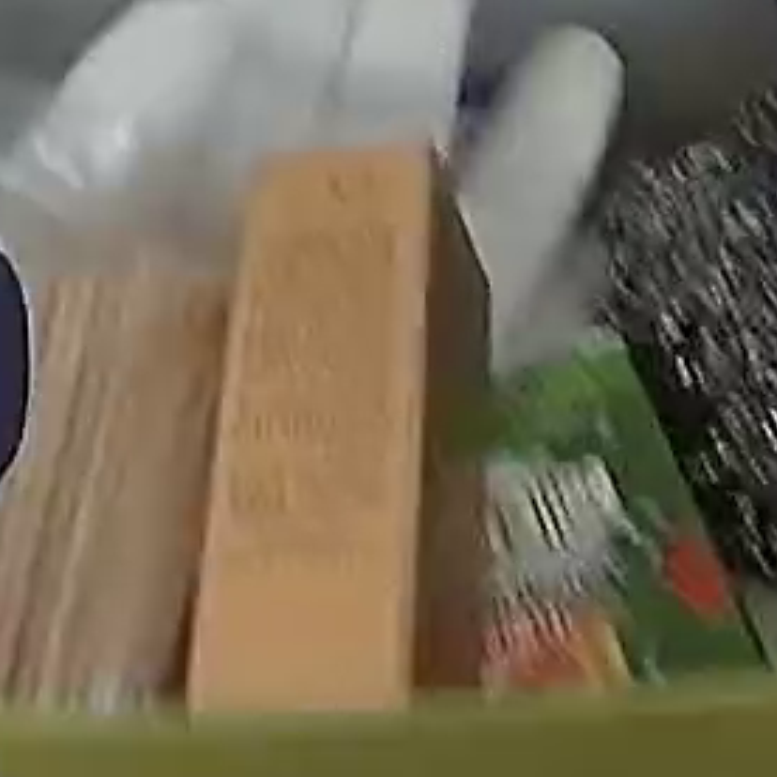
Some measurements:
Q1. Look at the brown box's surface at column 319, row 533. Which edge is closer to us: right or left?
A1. Right

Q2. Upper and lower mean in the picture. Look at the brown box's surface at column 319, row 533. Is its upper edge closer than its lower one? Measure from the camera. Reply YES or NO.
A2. NO

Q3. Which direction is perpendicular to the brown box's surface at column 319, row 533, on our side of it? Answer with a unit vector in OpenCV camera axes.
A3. (-0.15, -0.65, -0.75)

